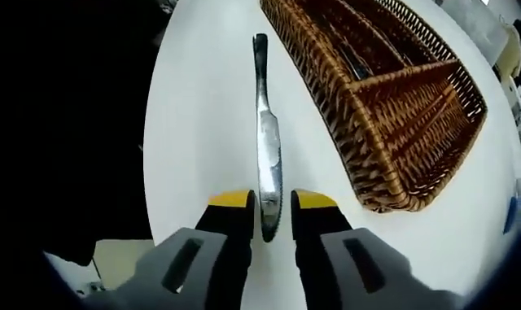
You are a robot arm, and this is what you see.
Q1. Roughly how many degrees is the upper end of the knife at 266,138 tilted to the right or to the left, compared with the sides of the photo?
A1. 4 degrees left

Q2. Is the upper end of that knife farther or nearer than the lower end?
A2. farther

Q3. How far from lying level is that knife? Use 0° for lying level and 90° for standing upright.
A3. 2 degrees

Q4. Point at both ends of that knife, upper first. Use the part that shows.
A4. 259,33 and 274,241

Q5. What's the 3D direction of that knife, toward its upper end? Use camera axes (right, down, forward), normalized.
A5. [-0.05, -0.95, 0.31]

